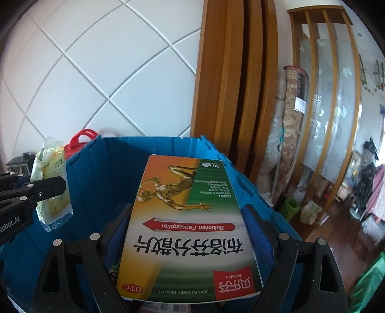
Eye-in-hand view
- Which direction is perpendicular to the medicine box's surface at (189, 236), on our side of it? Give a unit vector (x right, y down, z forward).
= x=0.11, y=-0.86, z=-0.50
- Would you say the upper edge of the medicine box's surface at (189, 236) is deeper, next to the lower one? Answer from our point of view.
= yes
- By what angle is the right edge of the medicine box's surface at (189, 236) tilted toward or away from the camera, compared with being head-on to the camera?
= away from the camera by 7°
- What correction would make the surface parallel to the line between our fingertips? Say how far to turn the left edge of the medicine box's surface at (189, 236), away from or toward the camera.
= turn it away from the camera by 5°
